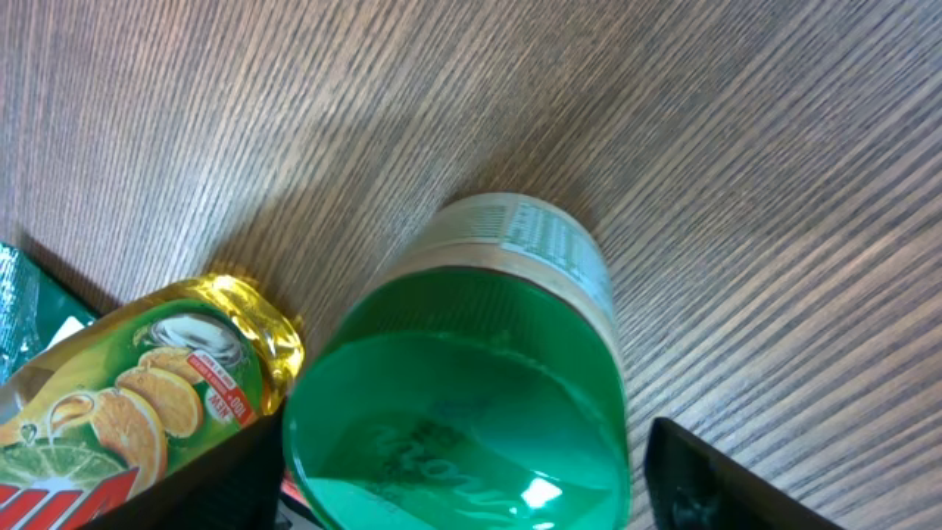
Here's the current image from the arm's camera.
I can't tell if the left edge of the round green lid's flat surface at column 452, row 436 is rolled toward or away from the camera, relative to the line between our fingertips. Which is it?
away from the camera
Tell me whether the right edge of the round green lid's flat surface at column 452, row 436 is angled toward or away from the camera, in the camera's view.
toward the camera
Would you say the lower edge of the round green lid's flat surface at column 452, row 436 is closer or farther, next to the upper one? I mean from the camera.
farther
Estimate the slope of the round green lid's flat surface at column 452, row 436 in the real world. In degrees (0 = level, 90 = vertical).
7°
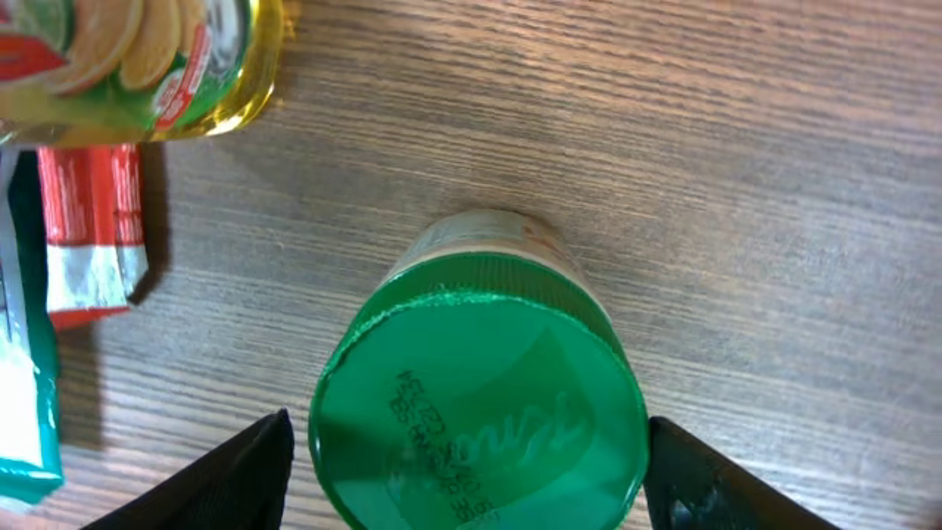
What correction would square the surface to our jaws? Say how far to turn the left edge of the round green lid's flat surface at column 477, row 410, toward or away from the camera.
turn it toward the camera by 1°
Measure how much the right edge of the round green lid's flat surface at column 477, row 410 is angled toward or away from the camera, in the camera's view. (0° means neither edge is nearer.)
toward the camera by 1°
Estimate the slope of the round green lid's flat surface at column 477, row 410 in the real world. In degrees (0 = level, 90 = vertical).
5°
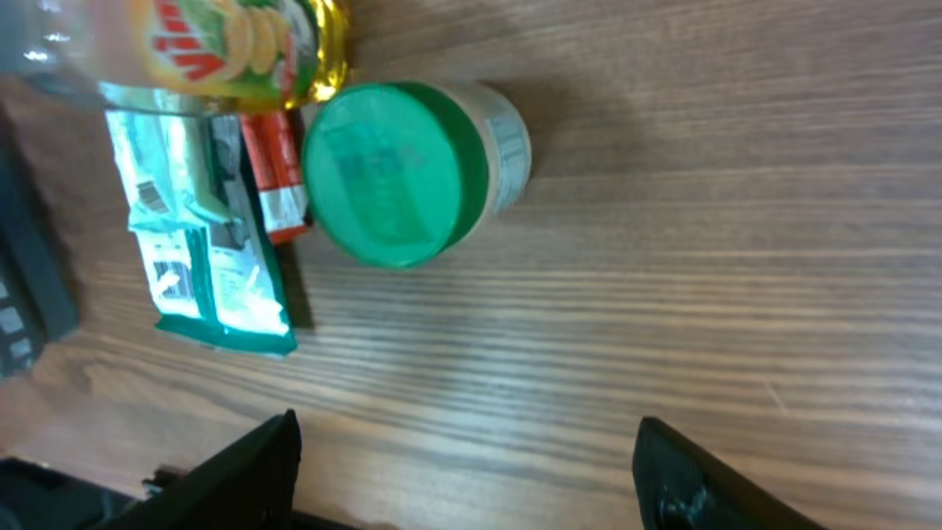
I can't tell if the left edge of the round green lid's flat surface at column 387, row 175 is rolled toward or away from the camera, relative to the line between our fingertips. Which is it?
away from the camera
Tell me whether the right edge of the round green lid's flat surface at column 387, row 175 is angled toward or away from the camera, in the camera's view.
toward the camera
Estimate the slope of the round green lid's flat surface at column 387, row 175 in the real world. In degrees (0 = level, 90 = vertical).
2°
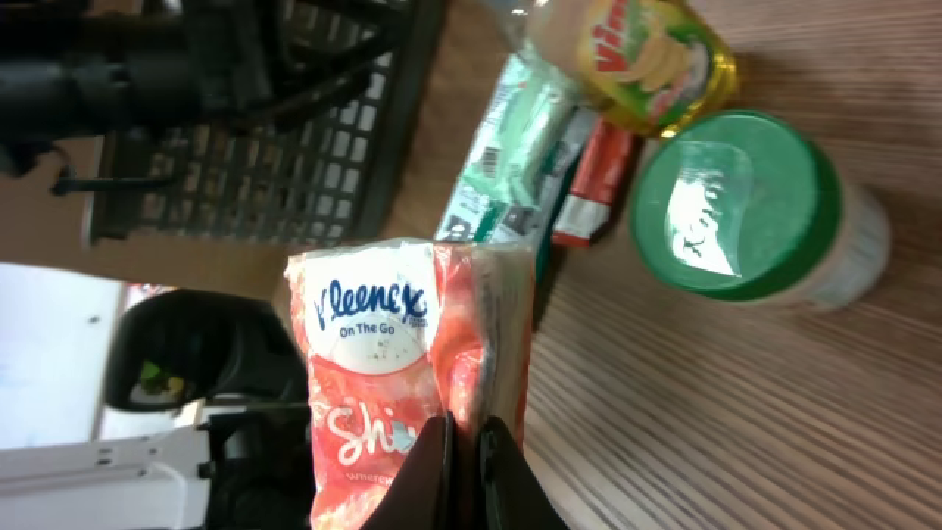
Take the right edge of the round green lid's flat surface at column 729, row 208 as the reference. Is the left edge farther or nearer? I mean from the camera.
farther
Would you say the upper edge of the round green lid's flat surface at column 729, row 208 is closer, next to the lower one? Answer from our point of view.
nope
